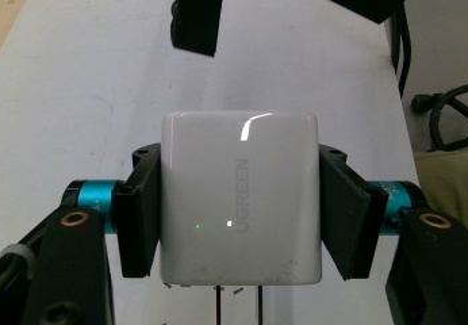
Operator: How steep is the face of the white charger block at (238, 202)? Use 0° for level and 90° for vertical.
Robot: 20 deg
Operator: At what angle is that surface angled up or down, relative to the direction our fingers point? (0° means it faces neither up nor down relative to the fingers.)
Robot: up by 23 deg
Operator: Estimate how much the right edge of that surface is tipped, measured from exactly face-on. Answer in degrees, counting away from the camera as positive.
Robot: 4
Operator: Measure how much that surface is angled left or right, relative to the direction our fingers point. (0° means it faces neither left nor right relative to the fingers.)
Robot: left by 2 deg
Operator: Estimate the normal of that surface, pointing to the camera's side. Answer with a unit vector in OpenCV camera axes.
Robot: [0.05, -0.09, -0.99]
